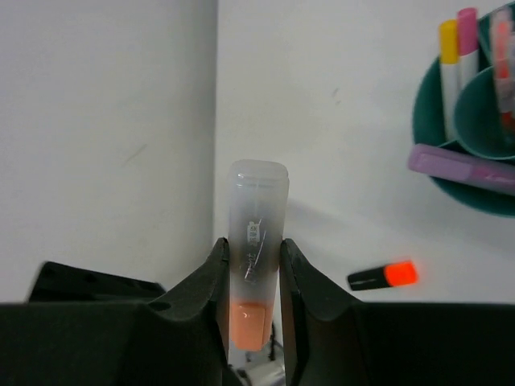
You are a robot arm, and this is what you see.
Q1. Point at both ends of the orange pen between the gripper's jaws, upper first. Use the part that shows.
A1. (x=258, y=160) and (x=250, y=351)

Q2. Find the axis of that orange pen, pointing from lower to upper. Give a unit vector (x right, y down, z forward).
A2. [0.04, -0.86, -0.51]

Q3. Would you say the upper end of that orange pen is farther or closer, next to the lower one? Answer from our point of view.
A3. Closer

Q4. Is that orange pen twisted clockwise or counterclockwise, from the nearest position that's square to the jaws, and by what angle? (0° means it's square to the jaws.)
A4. CW by 3°

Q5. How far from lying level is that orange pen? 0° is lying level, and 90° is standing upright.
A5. 10°

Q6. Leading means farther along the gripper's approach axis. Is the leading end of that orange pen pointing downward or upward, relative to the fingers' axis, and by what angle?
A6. Up by 72°

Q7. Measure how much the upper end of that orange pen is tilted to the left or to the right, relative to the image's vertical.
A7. Right by 2°

